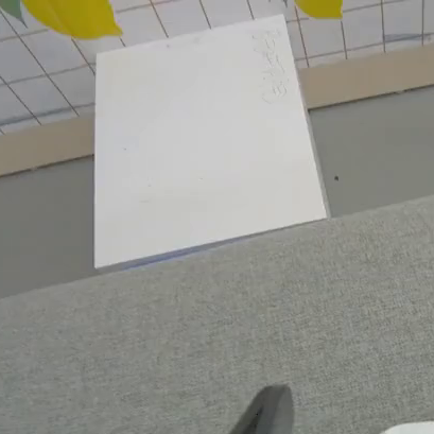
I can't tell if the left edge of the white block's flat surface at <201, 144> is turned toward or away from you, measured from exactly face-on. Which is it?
Away
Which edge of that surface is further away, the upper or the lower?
Upper
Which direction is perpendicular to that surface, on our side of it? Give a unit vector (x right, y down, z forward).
[-0.34, -0.58, -0.74]
